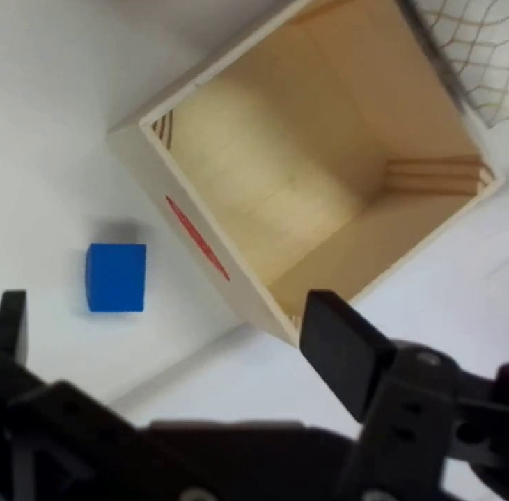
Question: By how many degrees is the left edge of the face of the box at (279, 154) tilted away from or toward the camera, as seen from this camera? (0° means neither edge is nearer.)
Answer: 30° toward

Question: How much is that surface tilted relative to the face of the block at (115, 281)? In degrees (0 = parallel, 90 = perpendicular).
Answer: 3°

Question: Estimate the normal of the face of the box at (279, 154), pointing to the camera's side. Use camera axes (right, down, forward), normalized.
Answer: [0.46, 0.13, -0.88]

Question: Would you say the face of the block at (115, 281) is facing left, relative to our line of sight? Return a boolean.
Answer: false

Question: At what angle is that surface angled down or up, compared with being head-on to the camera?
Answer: 11° down

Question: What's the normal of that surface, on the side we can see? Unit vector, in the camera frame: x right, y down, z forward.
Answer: [0.42, 0.14, -0.90]

